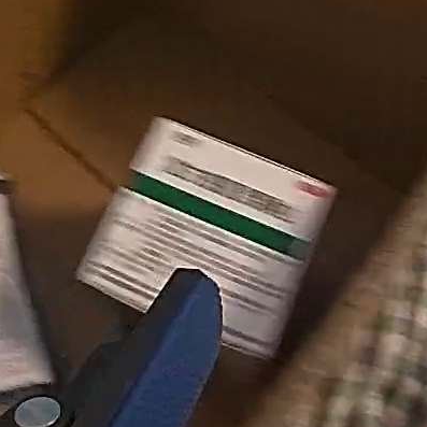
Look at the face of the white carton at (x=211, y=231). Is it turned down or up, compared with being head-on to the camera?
up
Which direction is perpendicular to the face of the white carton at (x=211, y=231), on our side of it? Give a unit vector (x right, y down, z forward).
(0.01, -0.35, -0.94)
